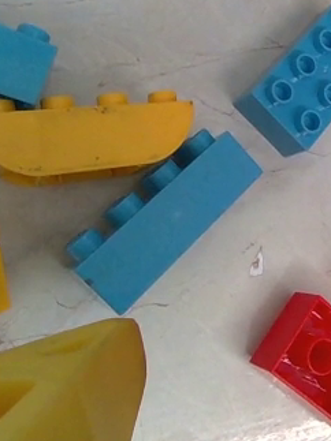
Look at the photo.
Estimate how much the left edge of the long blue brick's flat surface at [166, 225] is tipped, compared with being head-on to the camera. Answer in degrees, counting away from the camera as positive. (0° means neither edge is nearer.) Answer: -15
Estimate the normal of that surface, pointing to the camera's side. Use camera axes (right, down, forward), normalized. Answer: x=0.25, y=-0.04, z=-0.97
